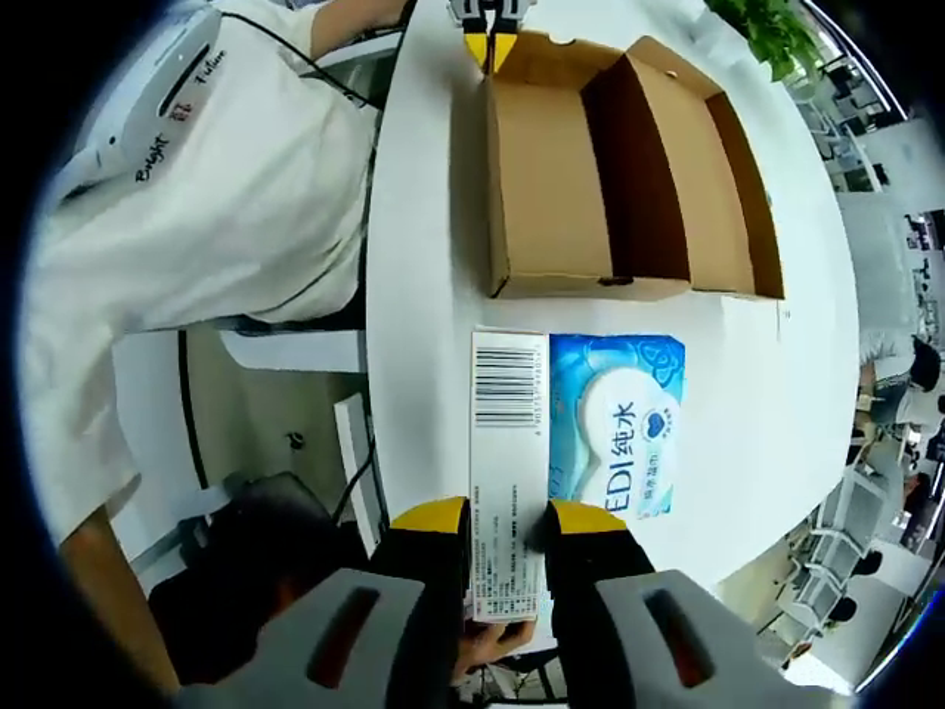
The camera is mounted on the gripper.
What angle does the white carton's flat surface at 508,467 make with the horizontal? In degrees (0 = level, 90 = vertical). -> 15°.
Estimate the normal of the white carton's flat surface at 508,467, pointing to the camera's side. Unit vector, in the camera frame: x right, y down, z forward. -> [0.04, -0.22, -0.98]
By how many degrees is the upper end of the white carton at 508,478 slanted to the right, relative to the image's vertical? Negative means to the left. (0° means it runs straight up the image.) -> 1
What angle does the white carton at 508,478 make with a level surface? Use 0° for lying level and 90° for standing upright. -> 14°.
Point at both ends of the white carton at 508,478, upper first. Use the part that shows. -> 510,330 and 503,622
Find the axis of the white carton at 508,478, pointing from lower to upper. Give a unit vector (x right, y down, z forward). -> [0.04, -0.98, 0.22]
